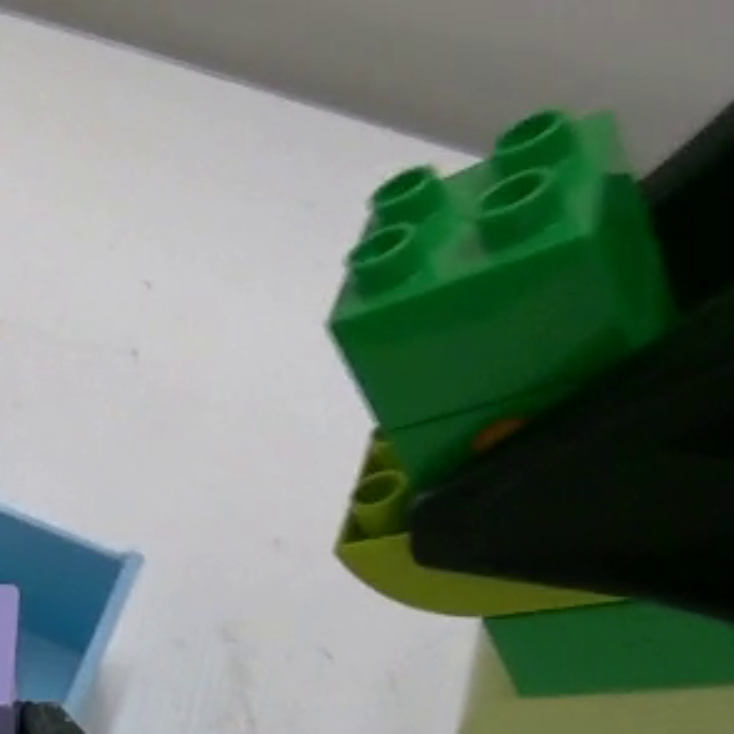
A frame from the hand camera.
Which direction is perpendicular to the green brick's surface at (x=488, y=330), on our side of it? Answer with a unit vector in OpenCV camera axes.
(-0.15, 0.55, -0.82)
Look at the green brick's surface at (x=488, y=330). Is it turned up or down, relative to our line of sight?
Down.
